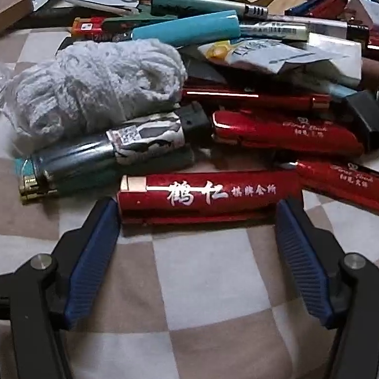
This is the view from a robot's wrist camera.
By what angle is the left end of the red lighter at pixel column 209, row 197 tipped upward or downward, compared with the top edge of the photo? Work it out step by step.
Ends: left column 117, row 203; right column 301, row 187
Result: 5 degrees down
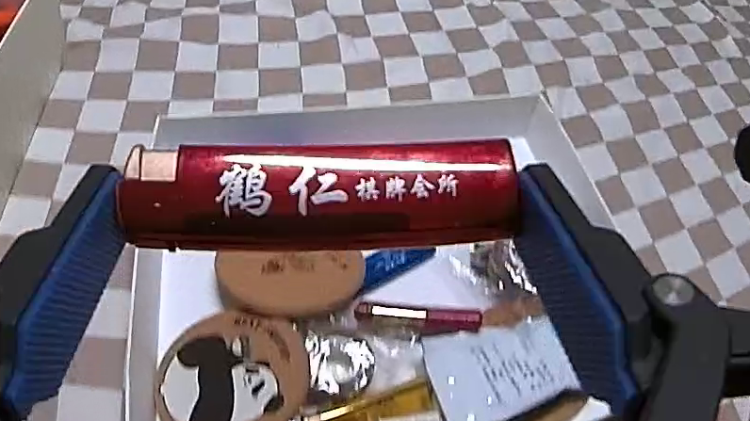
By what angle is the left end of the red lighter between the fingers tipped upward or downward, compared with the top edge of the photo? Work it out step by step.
Ends: left column 113, row 204; right column 519, row 181
Result: 3 degrees down
